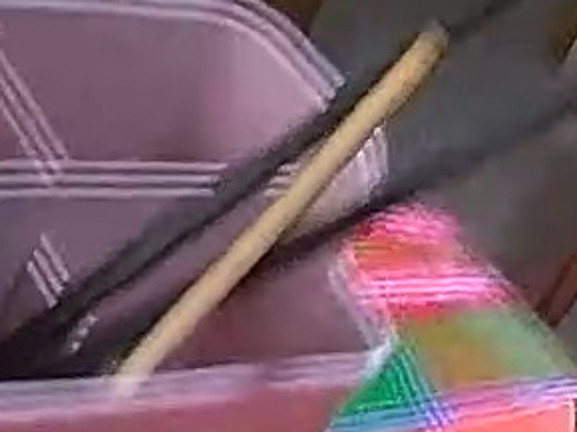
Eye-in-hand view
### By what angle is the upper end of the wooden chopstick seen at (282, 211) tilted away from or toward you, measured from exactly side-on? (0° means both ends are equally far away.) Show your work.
Ends: upper (439, 37); lower (121, 384)
Axis, lower to upper (right, down, forward): [0.65, -0.70, -0.30]
Result: toward me by 18°

